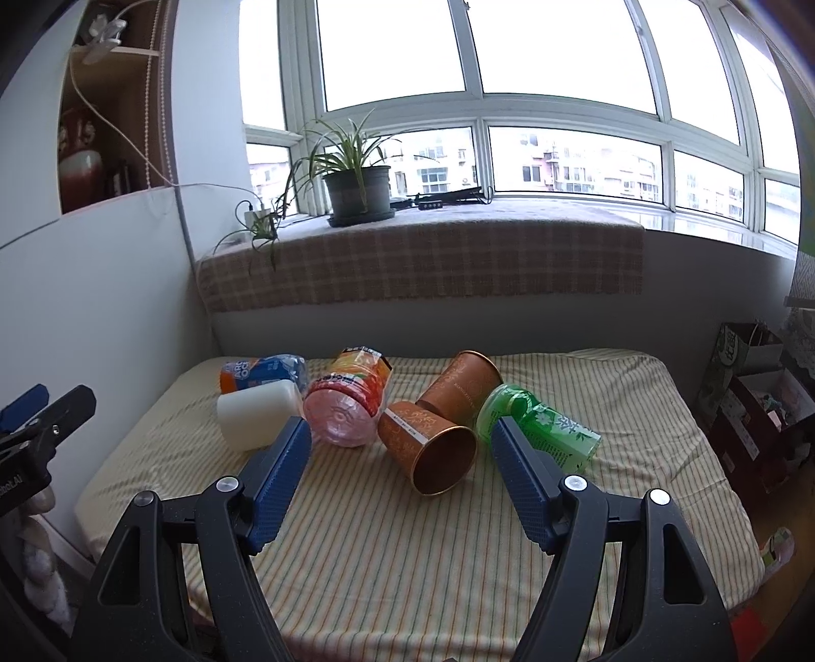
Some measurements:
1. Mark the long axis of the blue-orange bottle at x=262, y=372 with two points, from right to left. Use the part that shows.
x=305, y=363 and x=219, y=380
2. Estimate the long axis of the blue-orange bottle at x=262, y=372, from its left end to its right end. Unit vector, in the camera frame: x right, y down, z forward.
(0.98, -0.20, 0.04)
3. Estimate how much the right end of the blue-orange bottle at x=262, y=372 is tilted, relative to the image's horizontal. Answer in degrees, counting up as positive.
11
